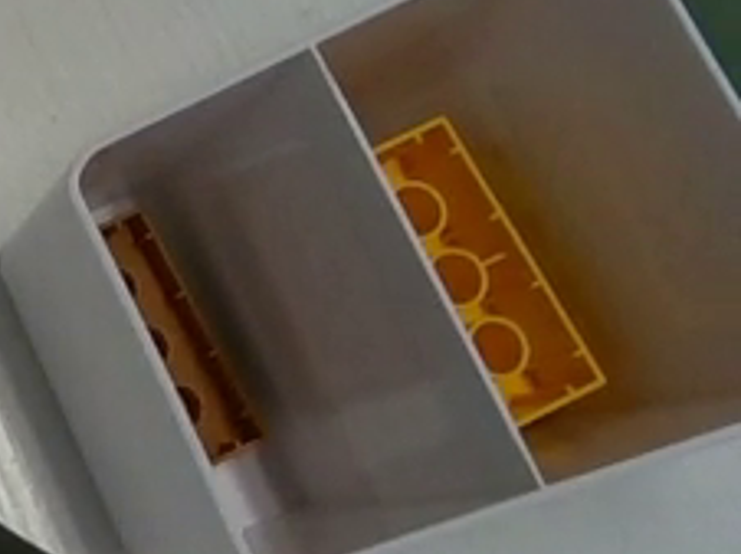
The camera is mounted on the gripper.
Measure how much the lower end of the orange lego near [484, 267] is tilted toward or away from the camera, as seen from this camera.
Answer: 0°
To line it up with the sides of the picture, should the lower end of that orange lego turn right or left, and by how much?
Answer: Turn it 30° left
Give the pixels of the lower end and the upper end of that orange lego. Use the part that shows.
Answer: [566, 410] and [406, 132]
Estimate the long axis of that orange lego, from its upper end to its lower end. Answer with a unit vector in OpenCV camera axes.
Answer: x=0.45, y=0.89, z=-0.02
